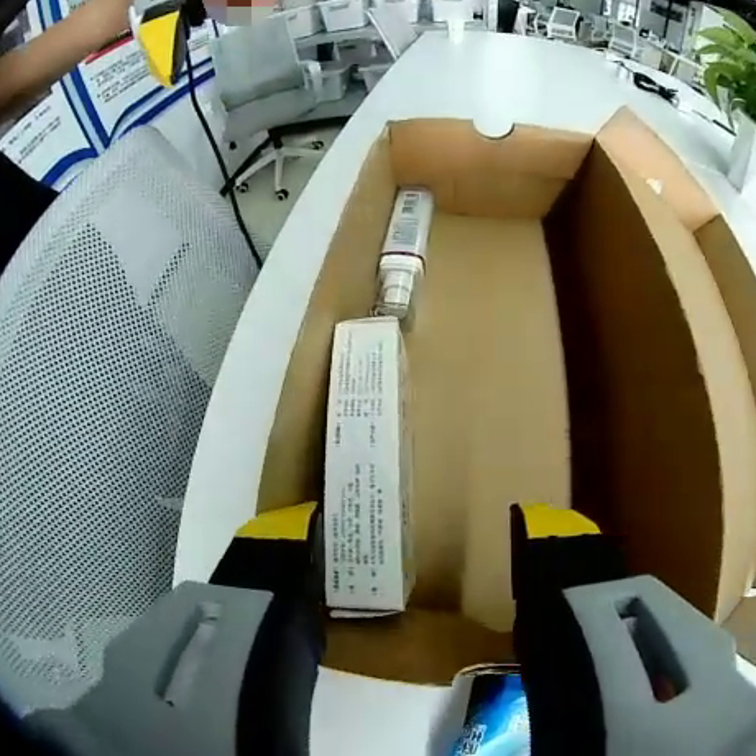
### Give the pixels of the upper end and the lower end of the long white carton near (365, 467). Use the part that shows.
(366, 316) and (370, 616)

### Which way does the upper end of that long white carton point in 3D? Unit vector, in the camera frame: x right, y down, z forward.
[0.00, -0.91, 0.42]

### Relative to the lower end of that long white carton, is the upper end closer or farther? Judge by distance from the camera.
farther

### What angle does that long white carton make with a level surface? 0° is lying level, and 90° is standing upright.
1 degree

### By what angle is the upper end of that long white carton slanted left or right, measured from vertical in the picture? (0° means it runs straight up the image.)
left by 1 degree

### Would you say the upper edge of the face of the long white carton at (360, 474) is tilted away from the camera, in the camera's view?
yes

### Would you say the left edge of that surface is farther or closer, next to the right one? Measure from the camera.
farther

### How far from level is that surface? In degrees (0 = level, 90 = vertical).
1 degree

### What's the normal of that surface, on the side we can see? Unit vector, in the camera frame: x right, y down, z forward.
[-0.15, -0.42, -0.90]

